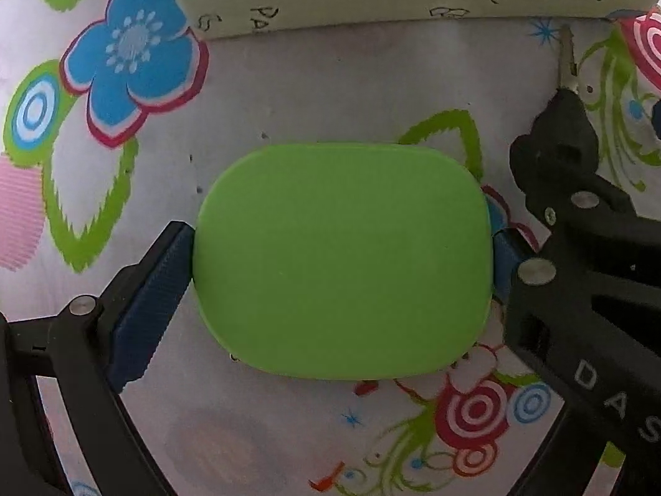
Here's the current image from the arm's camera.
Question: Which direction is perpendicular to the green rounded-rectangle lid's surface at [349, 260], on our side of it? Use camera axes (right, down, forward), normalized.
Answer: [-0.03, -0.04, -1.00]

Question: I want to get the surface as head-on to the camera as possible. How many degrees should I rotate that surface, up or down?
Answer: 0°

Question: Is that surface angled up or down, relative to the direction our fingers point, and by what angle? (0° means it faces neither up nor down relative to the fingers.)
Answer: 36° up

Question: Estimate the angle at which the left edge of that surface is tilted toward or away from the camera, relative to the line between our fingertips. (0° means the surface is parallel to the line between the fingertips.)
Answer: 1° away from the camera

